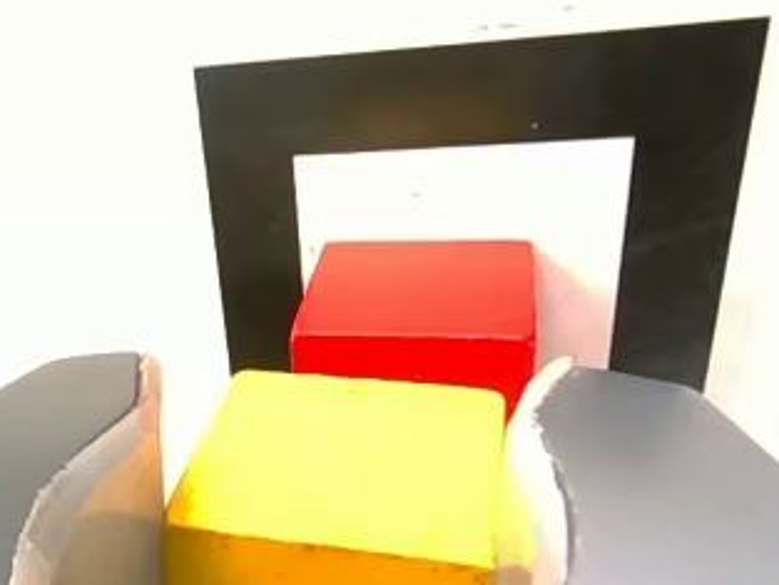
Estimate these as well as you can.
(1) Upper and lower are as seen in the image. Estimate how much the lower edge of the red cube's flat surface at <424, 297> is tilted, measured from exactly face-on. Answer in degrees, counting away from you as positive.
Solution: -68
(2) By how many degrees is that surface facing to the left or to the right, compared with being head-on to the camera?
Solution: left by 2 degrees
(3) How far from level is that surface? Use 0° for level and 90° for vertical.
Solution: 87 degrees
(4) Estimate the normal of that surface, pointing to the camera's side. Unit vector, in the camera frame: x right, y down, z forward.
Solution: [-0.03, -0.93, -0.38]
